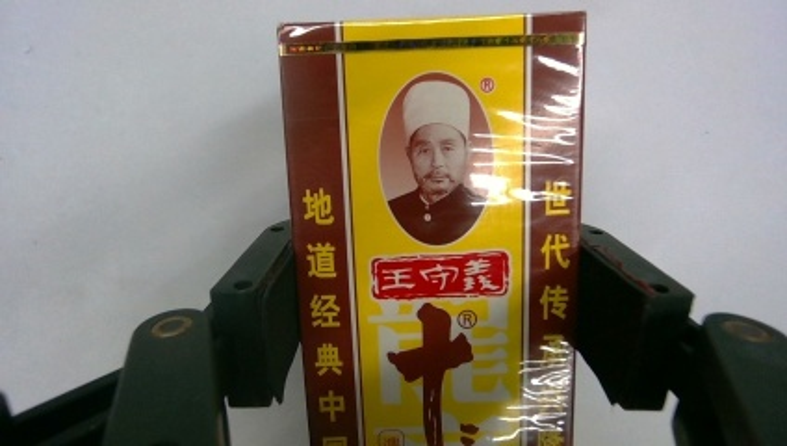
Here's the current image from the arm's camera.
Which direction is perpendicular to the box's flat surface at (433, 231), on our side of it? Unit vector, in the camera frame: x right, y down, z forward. x=0.01, y=0.15, z=-0.99
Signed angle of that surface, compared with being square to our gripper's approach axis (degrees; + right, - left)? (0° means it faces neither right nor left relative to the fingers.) 1
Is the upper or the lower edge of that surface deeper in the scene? The lower edge
